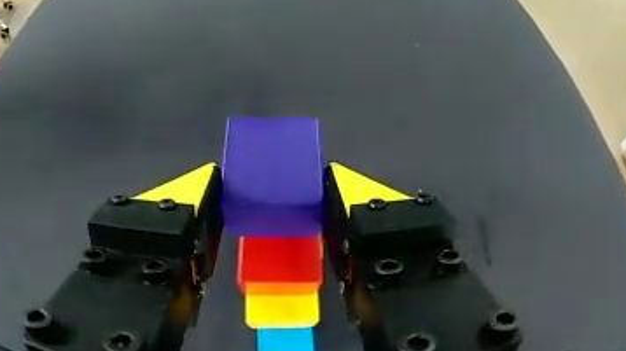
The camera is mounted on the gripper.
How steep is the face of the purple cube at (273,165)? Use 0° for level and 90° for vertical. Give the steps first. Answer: Normal (right, down, forward): [0.06, -0.41, -0.91]
Up: [0.06, -0.47, -0.88]
Result: 4 deg
